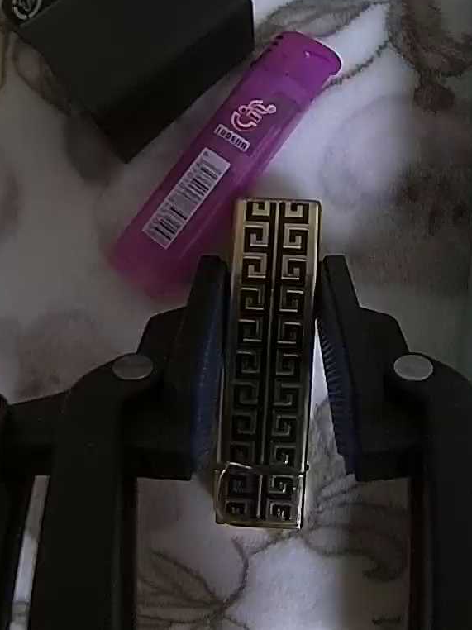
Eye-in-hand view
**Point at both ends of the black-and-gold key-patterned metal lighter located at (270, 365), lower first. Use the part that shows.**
(254, 528) and (284, 198)

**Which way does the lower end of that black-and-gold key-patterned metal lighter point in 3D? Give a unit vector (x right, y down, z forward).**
x=-0.09, y=1.00, z=0.03

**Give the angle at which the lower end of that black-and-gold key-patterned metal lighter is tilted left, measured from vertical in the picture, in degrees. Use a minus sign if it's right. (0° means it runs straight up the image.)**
5

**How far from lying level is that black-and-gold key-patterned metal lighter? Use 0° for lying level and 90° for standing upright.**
1 degree

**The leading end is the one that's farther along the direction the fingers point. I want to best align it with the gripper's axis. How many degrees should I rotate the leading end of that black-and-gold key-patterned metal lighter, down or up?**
turn it 56 degrees down

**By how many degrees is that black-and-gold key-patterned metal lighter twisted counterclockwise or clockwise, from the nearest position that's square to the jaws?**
6 degrees clockwise

